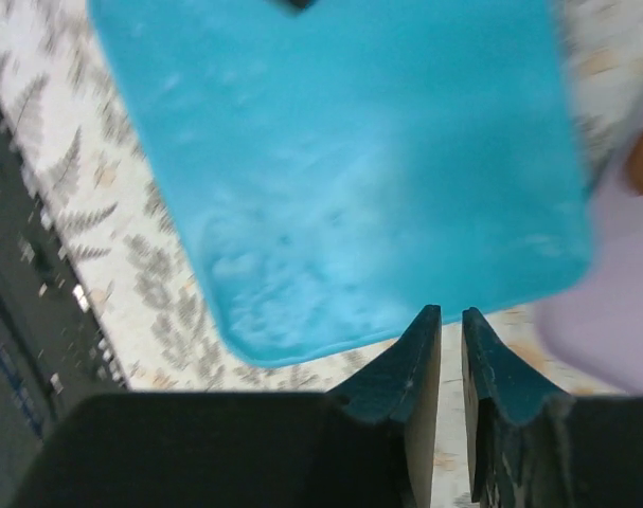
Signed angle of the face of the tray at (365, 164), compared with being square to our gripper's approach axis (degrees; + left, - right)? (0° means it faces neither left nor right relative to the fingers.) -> -7
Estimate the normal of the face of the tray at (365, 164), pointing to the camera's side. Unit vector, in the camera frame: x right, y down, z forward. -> x=-0.18, y=0.20, z=-0.96
